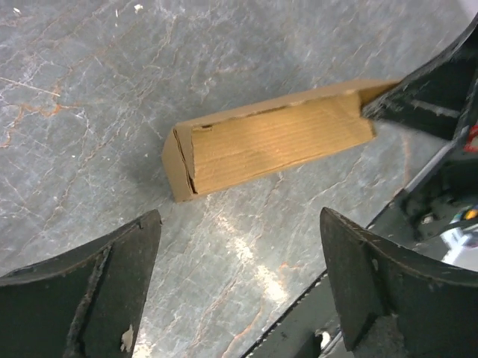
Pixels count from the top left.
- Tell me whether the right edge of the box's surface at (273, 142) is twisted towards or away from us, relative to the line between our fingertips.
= Away from us.
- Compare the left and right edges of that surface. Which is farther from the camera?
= The right edge.
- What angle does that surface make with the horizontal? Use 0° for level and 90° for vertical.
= 7°.
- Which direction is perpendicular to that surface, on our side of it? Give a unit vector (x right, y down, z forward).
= (0.30, -0.02, -0.95)
